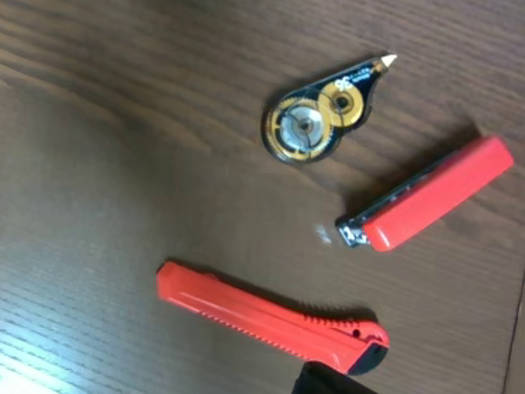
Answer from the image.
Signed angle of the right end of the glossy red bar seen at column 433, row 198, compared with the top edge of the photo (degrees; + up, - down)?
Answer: 36
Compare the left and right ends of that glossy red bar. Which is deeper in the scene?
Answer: The right end
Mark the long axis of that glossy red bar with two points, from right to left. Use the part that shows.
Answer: column 507, row 144 and column 370, row 243
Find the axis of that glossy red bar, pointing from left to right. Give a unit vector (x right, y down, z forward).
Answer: (0.72, -0.53, 0.45)
